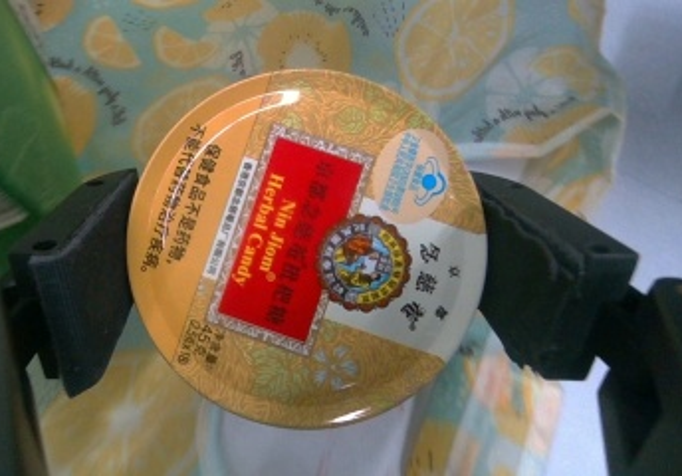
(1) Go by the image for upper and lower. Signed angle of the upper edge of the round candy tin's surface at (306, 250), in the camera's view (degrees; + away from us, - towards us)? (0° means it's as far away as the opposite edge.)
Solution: 1
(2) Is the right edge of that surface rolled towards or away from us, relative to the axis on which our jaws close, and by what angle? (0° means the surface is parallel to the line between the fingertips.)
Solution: Towards us by 1 deg
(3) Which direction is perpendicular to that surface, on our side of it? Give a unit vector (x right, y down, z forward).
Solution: (0.14, -0.06, -0.99)
